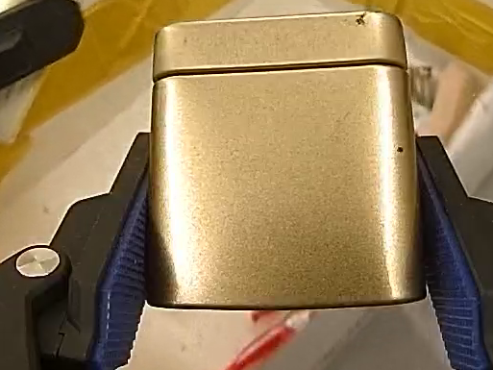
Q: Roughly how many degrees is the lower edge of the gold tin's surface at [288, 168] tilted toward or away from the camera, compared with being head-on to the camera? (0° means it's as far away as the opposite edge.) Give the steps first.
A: Normal (right, down, forward): (-0.17, -0.09, -0.98)
Result: Toward by 7°.
